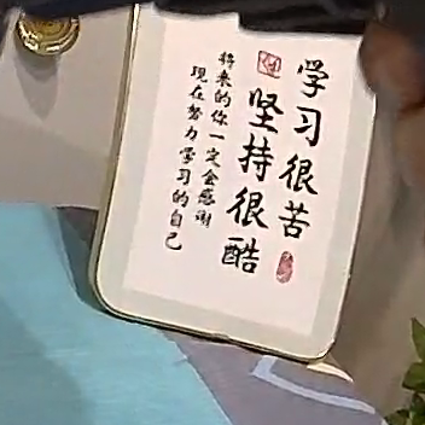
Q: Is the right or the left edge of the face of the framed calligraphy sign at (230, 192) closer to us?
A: The left edge.
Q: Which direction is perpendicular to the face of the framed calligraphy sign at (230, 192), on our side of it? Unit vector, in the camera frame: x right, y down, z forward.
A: (0.43, 0.02, -0.90)
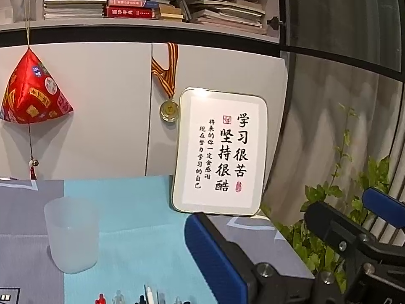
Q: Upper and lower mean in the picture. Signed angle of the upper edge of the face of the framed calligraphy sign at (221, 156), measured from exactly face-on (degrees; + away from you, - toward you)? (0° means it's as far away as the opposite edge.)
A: 1
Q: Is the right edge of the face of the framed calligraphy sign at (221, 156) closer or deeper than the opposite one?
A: Deeper.
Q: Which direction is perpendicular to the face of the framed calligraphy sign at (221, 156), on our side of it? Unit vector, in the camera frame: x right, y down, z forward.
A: (0.18, -0.03, -0.98)
